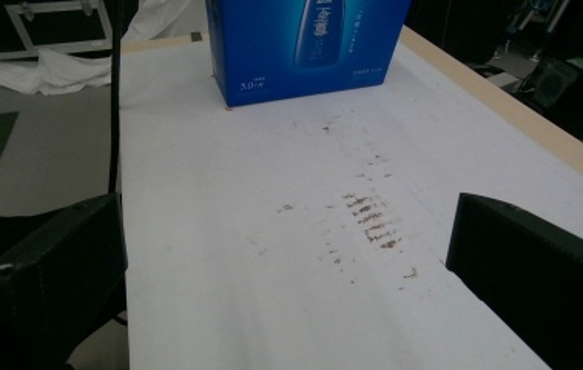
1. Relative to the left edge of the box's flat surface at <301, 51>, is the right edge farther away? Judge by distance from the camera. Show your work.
Normal (right, down, forward): [0.32, 0.70, -0.64]
Result: Yes.
